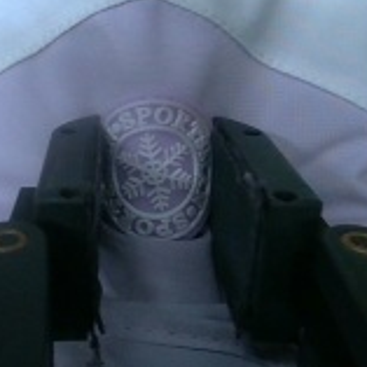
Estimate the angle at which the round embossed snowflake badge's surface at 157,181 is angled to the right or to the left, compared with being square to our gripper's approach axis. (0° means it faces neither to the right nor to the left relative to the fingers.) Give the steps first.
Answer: Normal (right, down, forward): (0.17, -0.13, -0.98)
Fingers: (-0.15, -0.39, 0.91)
Result: to the right by 1°
